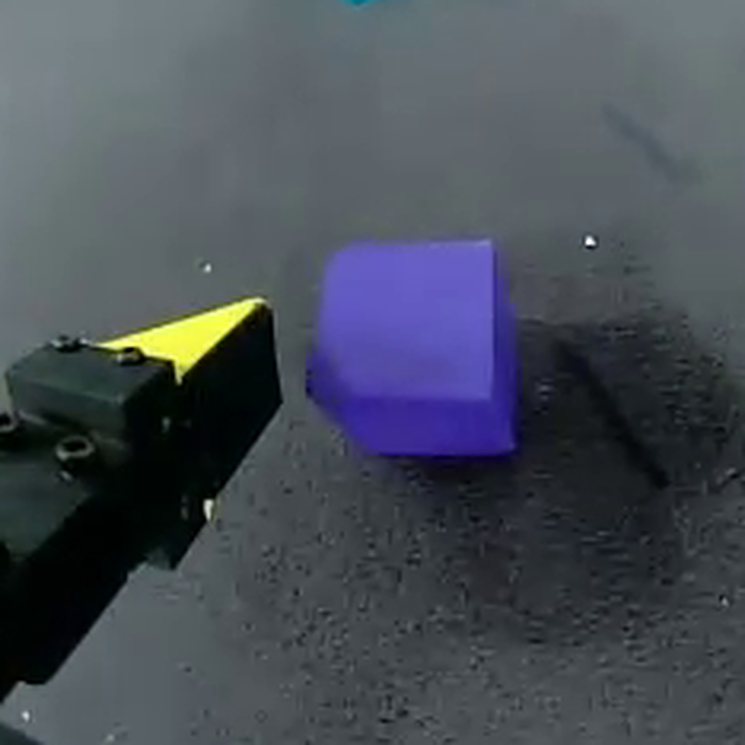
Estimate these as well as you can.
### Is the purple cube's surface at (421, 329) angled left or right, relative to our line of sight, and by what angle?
12° left.

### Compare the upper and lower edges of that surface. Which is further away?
Upper.

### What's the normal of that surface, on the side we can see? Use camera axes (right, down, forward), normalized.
x=-0.25, y=-0.41, z=-0.88

